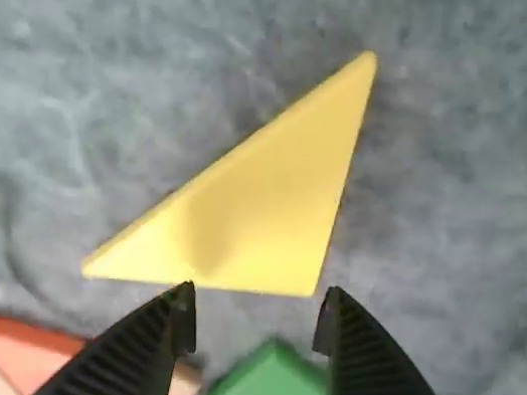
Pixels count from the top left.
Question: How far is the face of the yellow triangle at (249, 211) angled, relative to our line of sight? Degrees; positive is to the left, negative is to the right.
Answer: -1

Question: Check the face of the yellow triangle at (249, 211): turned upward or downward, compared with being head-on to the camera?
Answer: Downward

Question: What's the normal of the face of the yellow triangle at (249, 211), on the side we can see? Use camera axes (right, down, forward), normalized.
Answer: x=0.05, y=0.43, z=-0.90

